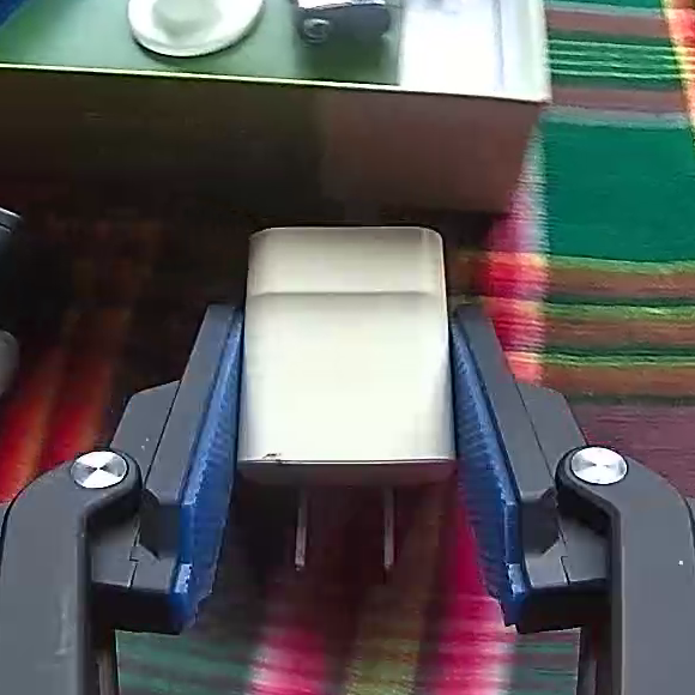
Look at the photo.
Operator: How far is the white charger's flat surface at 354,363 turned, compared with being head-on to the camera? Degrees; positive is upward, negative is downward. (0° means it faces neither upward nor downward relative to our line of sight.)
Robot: 20
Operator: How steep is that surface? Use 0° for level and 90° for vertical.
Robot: 1°.
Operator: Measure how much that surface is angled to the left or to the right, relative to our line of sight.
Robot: Left by 2°.
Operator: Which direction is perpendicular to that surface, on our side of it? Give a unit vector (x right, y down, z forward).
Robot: (-0.04, -0.36, -0.93)
